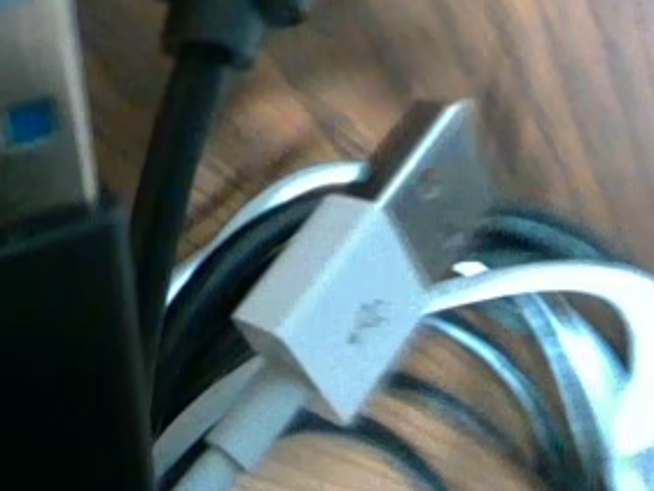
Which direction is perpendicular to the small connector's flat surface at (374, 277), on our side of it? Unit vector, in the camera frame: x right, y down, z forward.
[0.74, 0.11, -0.67]
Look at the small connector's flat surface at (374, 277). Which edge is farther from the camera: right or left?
the right edge
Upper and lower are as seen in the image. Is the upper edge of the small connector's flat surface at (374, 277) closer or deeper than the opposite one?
closer
